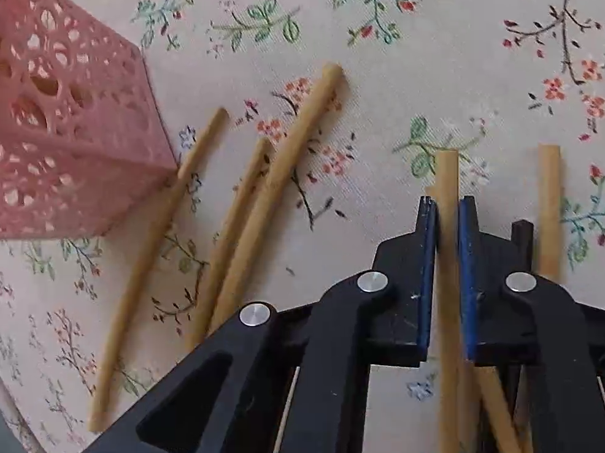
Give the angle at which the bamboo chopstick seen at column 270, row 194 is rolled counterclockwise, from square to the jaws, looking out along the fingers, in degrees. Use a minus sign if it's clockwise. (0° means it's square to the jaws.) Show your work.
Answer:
Ends: upper column 336, row 64; lower column 217, row 329
Axis, lower to upper (right, down, forward): (0.42, -0.88, -0.23)
Fingers: (0.34, -0.52, 0.78)
Result: -28
